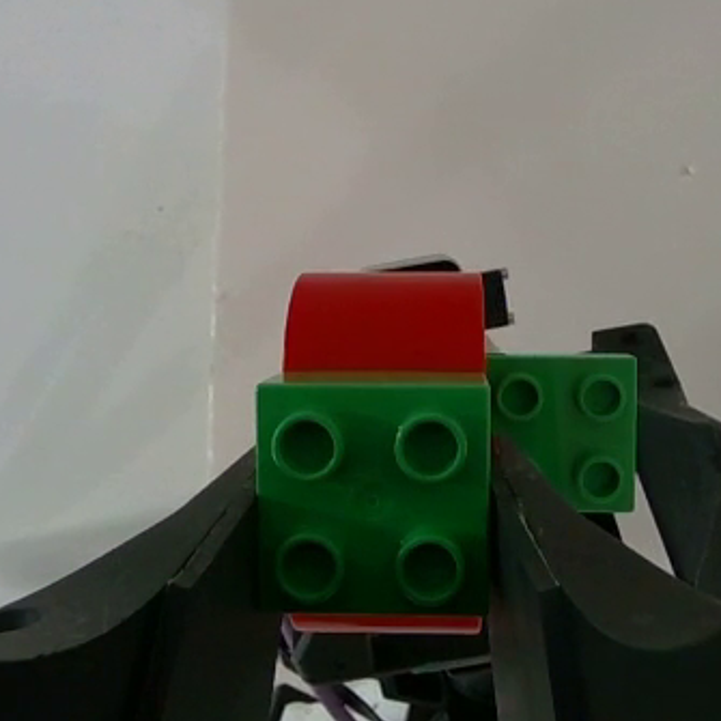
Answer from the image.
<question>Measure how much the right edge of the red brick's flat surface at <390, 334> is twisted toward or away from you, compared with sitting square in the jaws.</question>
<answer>1° away.</answer>
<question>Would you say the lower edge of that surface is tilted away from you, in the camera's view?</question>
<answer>No.</answer>
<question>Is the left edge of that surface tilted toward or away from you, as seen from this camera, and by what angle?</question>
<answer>2° away.</answer>
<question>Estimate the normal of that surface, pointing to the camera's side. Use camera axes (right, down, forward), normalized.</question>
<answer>(-0.06, -0.32, -0.94)</answer>
